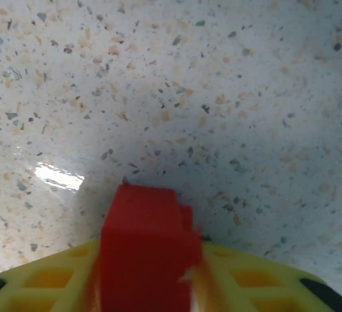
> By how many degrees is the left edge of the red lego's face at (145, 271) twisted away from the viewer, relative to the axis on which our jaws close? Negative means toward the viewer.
3
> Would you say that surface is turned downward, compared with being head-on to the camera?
Yes
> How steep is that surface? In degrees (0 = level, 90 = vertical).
3 degrees
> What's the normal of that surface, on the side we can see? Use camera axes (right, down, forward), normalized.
[0.04, 0.24, -0.97]
